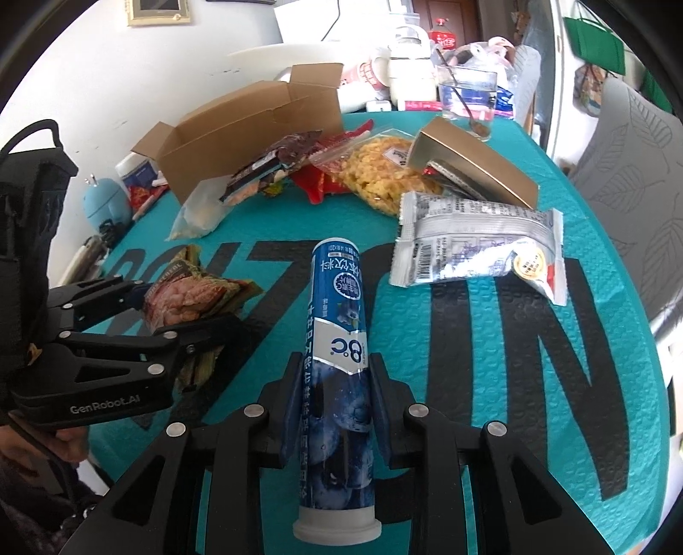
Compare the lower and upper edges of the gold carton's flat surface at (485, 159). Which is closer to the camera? the lower edge
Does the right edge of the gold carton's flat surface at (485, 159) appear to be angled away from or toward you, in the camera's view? away from me
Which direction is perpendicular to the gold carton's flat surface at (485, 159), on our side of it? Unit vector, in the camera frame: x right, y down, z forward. [0.12, -0.40, -0.91]
